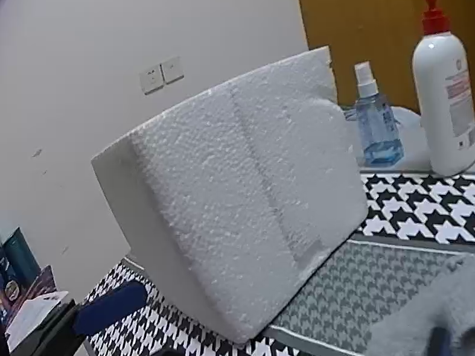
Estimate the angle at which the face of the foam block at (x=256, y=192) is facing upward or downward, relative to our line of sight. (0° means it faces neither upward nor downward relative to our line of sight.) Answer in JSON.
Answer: {"direction": "down", "degrees": 2}
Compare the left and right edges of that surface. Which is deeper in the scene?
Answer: The right edge
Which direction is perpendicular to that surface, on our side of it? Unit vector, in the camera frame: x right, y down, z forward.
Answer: x=0.53, y=0.00, z=-0.85
